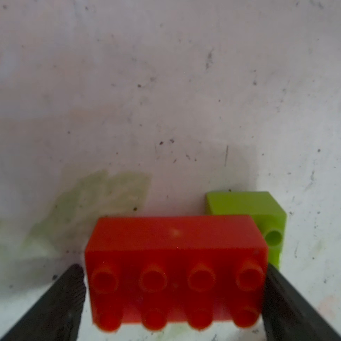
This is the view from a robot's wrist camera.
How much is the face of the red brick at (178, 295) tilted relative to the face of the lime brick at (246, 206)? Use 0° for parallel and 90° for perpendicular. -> 81 degrees.
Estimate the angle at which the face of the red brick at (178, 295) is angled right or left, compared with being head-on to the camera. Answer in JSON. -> {"direction": "right", "degrees": 5}
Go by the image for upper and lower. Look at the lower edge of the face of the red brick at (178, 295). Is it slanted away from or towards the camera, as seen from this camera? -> Away.
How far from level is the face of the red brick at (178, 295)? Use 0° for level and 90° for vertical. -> 21 degrees.
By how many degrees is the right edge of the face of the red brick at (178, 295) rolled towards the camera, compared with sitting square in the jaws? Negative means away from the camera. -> -3
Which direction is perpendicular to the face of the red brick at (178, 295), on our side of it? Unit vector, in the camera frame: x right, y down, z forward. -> [0.04, 0.28, -0.96]
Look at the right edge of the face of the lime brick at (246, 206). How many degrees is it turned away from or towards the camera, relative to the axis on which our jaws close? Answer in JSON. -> {"direction": "away", "degrees": 2}
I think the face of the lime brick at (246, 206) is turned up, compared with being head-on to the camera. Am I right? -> Yes.
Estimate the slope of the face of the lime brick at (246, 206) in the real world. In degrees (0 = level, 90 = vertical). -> 87 degrees.
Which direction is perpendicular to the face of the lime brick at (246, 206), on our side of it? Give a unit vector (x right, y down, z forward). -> [0.04, -0.90, -0.42]
